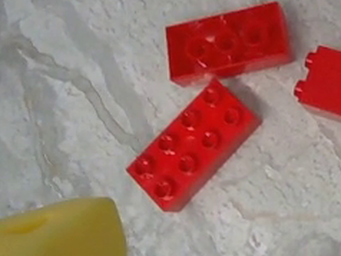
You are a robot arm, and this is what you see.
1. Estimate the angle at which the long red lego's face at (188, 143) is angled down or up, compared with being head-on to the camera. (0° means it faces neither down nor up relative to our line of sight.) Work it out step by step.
Normal (right, down, forward): [-0.37, -0.14, -0.92]
Result: 7° up
